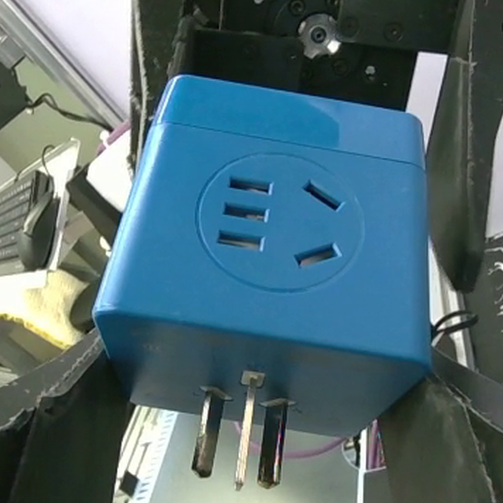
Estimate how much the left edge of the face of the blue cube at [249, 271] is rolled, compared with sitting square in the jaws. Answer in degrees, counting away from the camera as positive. -6
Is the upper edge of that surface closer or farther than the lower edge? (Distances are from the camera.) farther
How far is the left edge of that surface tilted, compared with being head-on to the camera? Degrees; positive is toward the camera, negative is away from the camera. 5
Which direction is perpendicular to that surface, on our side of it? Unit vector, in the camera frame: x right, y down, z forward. (0.09, -0.49, -0.87)
